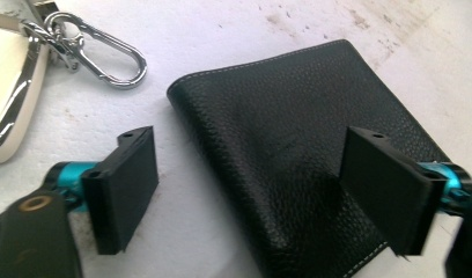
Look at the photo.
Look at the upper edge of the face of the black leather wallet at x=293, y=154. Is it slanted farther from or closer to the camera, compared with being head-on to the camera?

Farther from the camera.

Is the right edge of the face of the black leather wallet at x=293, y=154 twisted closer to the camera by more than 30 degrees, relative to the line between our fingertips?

No.

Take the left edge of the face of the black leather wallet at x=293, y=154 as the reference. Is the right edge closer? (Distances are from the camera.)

No.

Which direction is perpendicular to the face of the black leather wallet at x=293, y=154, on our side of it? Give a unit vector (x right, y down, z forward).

(0.26, -0.43, -0.86)

